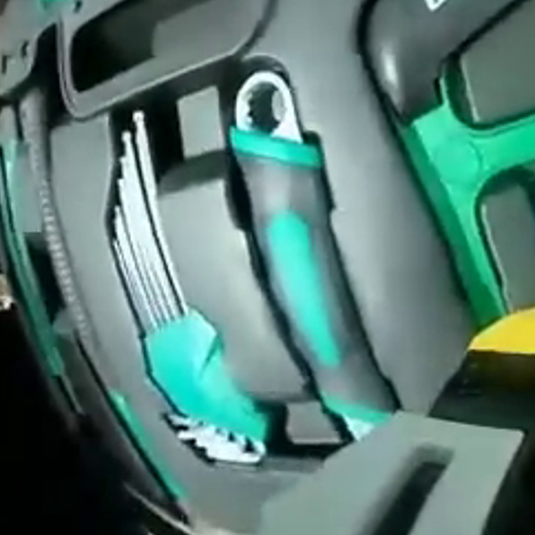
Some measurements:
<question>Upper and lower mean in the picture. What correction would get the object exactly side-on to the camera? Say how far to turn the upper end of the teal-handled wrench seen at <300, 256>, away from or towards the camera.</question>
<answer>Turn it 10 deg away from the camera.</answer>
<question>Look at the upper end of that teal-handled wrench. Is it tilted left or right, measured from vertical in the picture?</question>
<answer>Left.</answer>
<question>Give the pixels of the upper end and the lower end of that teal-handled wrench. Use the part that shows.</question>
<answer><259, 71> and <375, 429></answer>
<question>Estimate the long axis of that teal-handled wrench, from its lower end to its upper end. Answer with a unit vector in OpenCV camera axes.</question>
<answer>(-0.29, -0.95, -0.16)</answer>
